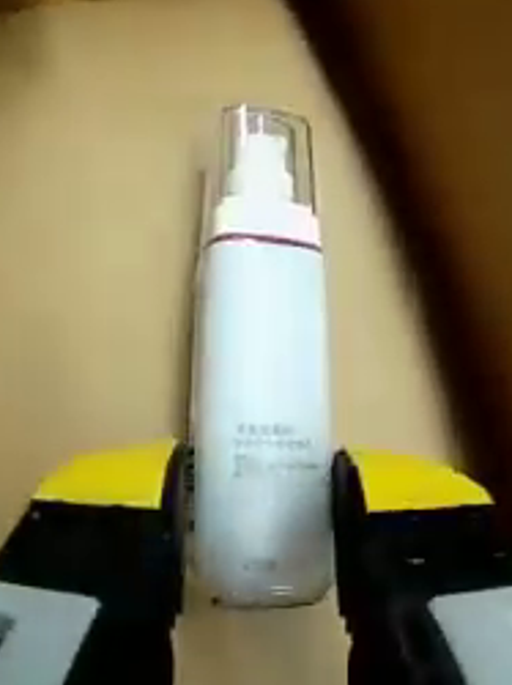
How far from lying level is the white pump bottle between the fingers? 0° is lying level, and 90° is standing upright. 1°
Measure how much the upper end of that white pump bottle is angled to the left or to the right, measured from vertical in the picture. 0°
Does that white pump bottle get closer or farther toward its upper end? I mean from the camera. farther
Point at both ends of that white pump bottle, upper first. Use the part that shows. column 259, row 107 and column 261, row 604
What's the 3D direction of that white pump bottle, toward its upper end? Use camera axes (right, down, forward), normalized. x=0.00, y=-0.95, z=0.31
